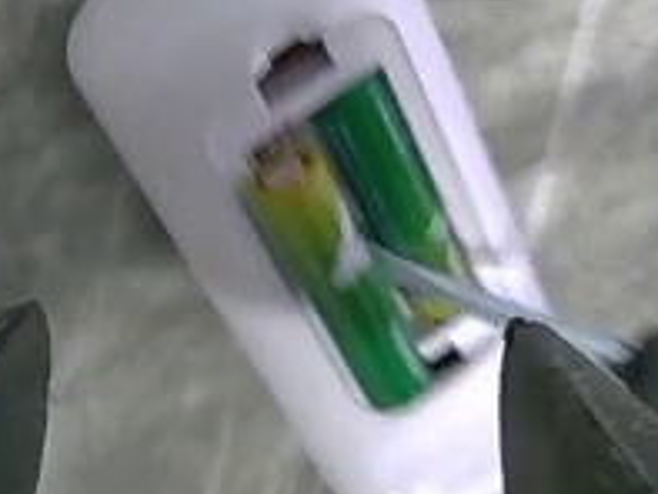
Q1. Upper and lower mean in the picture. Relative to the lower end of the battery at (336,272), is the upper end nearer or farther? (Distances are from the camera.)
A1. nearer

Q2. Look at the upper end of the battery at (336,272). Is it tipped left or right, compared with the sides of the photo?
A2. left

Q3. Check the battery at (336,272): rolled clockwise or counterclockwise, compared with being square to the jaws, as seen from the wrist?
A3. counterclockwise

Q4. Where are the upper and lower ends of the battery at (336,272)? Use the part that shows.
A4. (262,145) and (410,401)

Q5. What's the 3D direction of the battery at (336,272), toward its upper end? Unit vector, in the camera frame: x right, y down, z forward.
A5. (-0.43, -0.75, -0.50)

